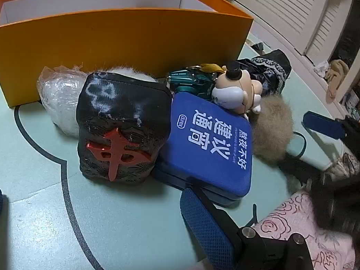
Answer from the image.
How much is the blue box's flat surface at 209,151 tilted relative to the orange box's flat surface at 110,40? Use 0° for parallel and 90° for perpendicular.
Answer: 89 degrees
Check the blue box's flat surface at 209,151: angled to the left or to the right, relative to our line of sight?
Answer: to the right
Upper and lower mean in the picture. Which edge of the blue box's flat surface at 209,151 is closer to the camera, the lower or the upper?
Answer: the lower edge
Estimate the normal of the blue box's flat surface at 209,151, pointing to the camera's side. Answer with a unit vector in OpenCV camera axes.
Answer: (0.34, -0.57, -0.75)
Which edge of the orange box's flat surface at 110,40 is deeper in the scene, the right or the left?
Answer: the right edge
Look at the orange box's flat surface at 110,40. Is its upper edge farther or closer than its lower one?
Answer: closer
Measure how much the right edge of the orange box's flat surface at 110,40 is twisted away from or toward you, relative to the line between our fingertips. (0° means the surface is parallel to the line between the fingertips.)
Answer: away from me by 16 degrees
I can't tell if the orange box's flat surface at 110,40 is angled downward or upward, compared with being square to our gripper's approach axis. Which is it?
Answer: downward
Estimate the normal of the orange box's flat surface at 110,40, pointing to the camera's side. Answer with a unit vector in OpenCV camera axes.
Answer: (0.47, 0.80, -0.38)
